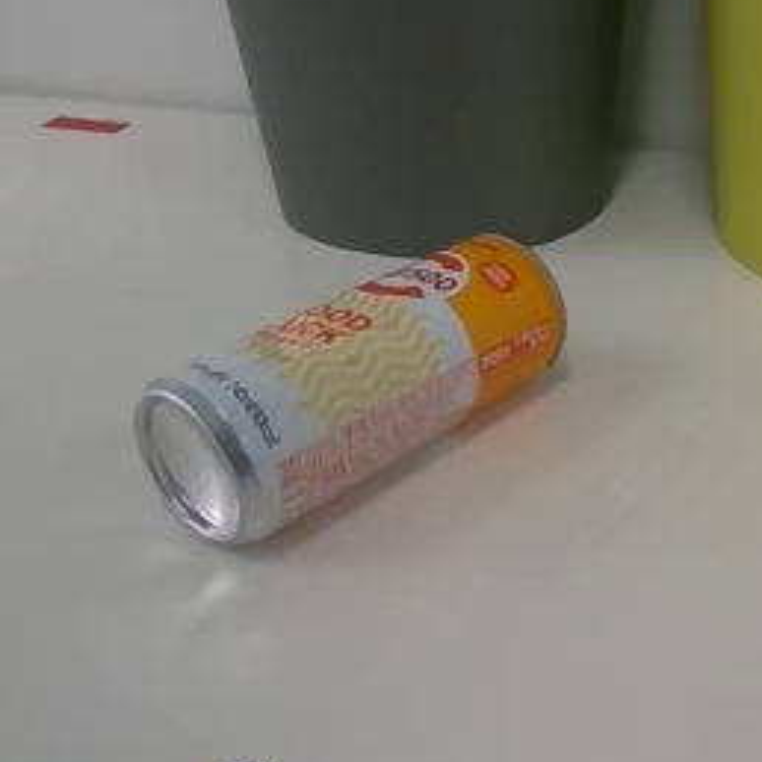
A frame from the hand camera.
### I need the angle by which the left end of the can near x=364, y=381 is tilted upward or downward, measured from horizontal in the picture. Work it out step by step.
Ends: left x=163, y=494; right x=552, y=276
Result: downward by 29 deg

